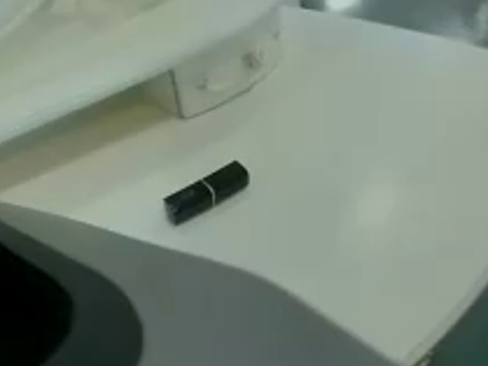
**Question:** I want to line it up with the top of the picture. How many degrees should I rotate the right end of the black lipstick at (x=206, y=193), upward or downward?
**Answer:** turn it 28° downward

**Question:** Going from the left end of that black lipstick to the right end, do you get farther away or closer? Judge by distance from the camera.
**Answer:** farther away

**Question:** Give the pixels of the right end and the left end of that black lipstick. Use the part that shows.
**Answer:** (x=247, y=170) and (x=166, y=214)

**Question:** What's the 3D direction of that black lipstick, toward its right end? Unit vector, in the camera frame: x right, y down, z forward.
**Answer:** [0.80, -0.47, 0.38]

